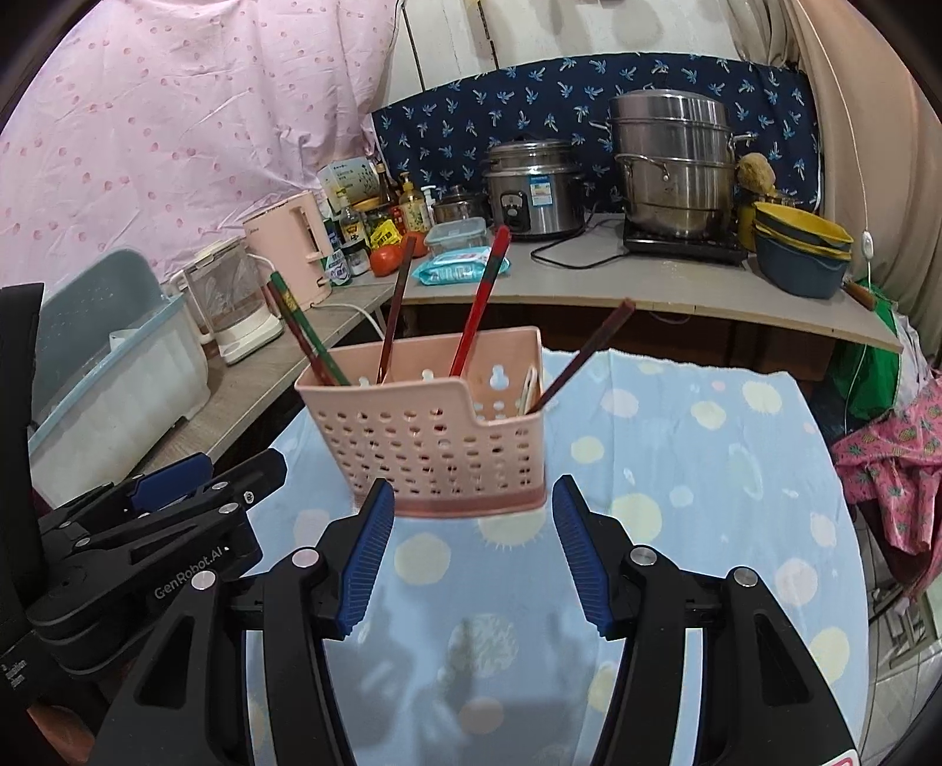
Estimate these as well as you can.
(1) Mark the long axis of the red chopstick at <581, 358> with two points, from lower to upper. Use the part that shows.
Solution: <529, 415> and <632, 301>
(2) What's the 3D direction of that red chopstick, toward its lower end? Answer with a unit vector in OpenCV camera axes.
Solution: [-0.31, 0.53, 0.79]
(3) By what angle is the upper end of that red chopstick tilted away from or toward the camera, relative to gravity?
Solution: 13 deg toward.
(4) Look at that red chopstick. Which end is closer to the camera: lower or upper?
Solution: Upper.
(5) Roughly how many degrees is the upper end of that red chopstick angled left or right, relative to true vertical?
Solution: 31 deg right.
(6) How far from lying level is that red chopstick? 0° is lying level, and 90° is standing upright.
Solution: 57 deg.
